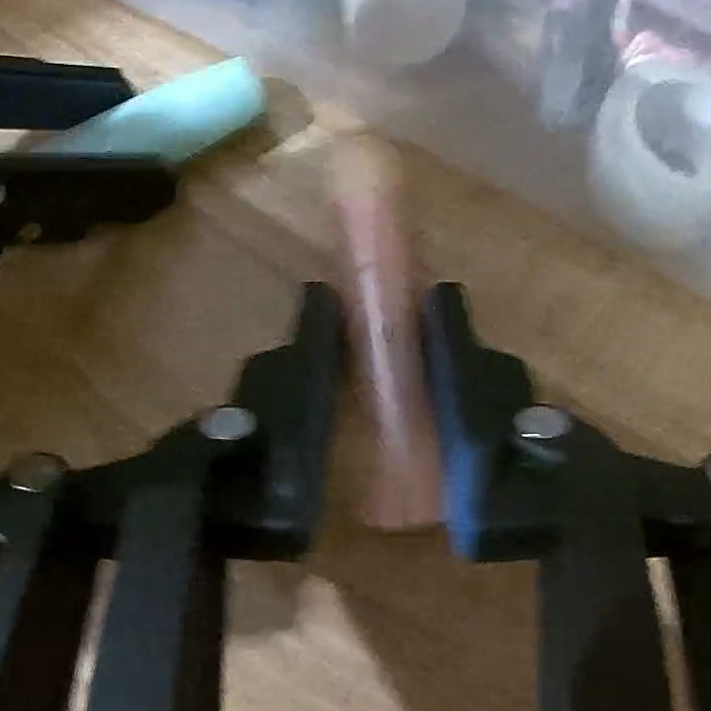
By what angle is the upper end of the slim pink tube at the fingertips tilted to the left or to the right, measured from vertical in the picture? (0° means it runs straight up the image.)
To the left by 8°.
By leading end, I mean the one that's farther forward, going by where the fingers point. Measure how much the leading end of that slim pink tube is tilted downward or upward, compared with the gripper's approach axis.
Upward by 39°.
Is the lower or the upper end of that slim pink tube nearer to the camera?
The lower end.
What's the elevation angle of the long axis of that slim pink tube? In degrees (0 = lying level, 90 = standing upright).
1°.
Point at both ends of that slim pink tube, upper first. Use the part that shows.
(356, 136) and (414, 528)
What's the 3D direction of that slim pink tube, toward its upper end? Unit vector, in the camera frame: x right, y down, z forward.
x=-0.12, y=-0.95, z=0.30
